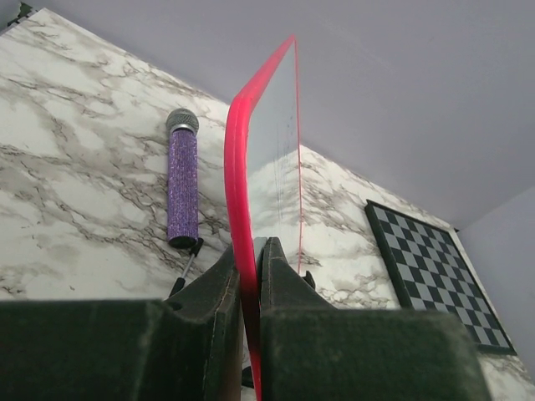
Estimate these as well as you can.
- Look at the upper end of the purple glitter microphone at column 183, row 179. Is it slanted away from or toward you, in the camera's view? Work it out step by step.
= Ends: upper column 182, row 108; lower column 183, row 248
Axis, lower to upper (right, down, forward): x=-0.15, y=-0.81, z=0.57
Result: Away from me.
